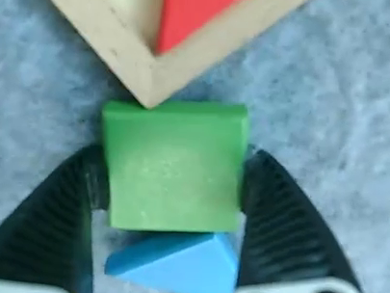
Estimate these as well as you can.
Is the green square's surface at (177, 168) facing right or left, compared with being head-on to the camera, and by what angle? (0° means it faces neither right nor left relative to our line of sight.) 3 deg left.
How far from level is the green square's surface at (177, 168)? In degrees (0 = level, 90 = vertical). 3 deg.
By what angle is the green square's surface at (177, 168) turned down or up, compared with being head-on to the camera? 33 deg down.
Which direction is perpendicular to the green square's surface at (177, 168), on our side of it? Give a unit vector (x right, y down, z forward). x=0.00, y=0.51, z=-0.86
